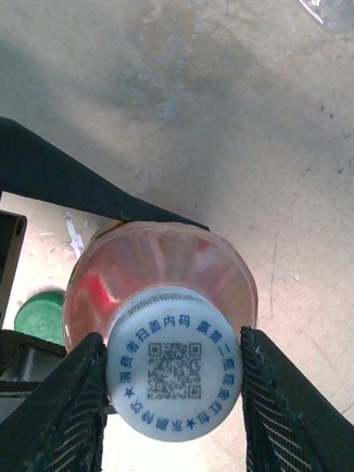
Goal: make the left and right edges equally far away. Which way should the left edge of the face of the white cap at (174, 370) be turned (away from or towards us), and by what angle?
Turn it 3° away from us.
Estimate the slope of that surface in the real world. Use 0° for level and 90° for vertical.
2°.
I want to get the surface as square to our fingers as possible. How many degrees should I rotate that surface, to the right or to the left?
Turn it 4° left.
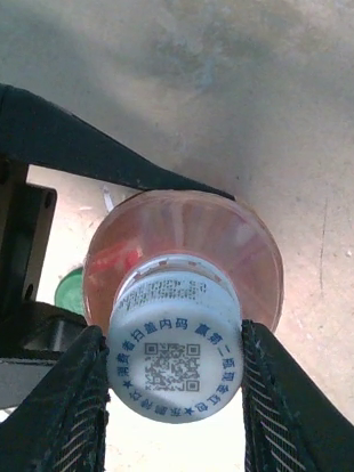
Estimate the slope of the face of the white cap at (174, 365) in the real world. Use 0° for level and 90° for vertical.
8°.
